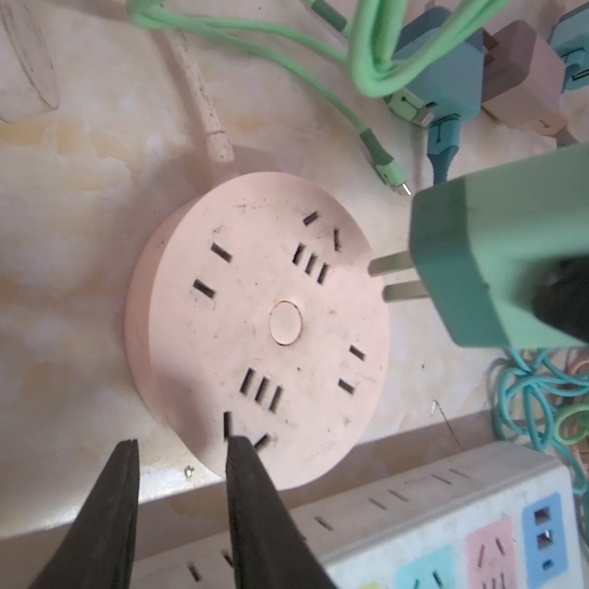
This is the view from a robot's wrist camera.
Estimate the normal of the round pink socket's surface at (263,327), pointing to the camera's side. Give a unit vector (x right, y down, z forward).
x=0.65, y=-0.02, z=-0.76
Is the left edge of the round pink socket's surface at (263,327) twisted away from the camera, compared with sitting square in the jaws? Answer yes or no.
No.
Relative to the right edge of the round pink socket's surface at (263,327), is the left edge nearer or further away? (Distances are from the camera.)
Nearer.
